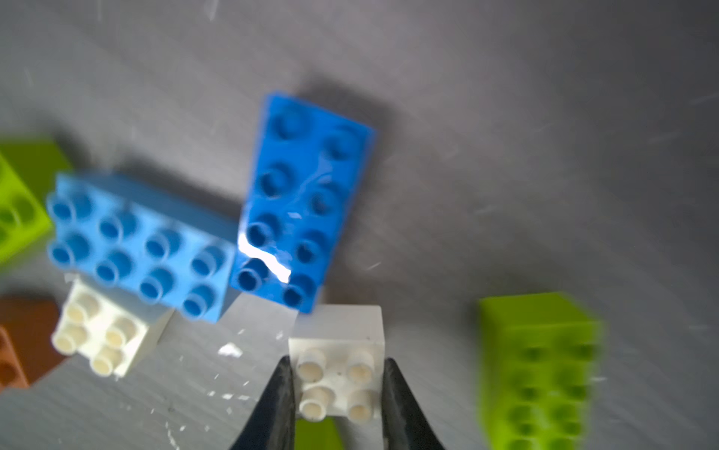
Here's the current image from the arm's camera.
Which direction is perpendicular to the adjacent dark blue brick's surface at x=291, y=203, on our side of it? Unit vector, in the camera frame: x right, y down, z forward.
[-0.02, 0.28, -0.96]
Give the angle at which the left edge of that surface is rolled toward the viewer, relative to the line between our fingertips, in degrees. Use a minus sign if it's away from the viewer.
-3
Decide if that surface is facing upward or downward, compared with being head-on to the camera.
downward
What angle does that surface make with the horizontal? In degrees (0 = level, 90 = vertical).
1 deg
